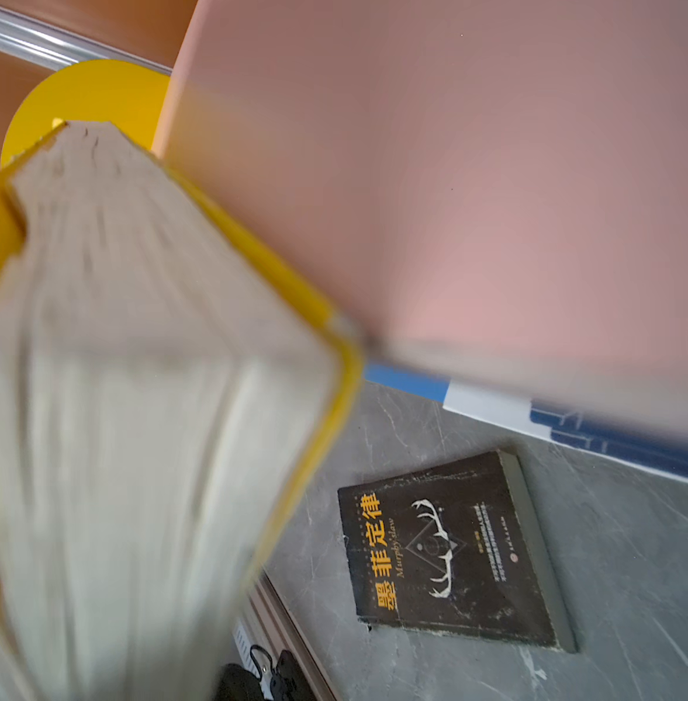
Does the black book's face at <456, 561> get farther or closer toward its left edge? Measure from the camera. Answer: Farther
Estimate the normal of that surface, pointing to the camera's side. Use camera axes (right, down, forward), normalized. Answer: x=-0.80, y=-0.24, z=-0.55
